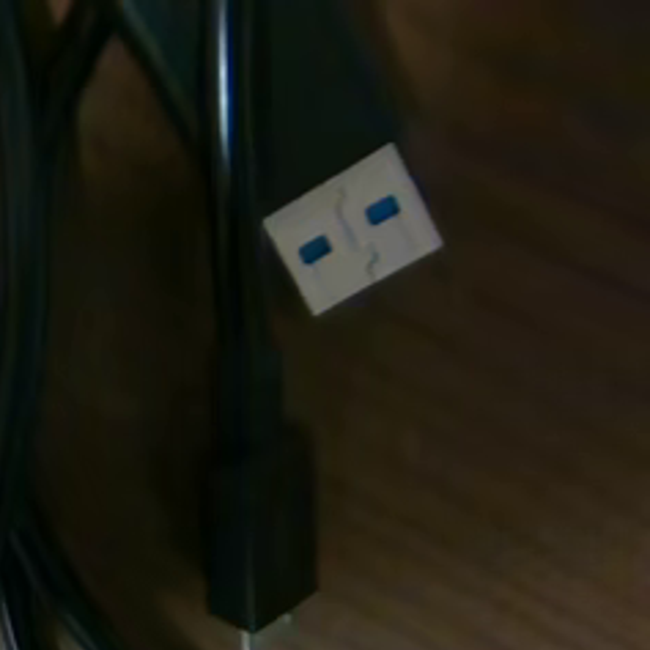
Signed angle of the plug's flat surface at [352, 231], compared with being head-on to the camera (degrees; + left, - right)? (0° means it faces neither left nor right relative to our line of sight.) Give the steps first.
Normal (right, down, forward): [0.32, 0.19, -0.93]
Result: -20
